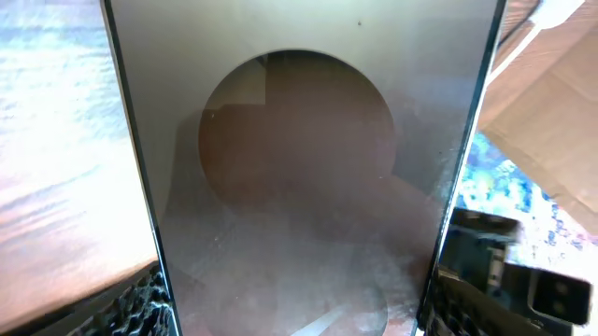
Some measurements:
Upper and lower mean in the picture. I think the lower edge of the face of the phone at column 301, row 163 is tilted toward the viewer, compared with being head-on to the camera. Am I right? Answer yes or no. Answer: no
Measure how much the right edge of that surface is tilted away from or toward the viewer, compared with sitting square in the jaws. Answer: 0°
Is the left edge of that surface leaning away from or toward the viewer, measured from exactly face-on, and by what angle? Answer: 0°
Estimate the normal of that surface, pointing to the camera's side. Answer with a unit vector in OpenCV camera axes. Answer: [0.00, 0.42, -0.91]
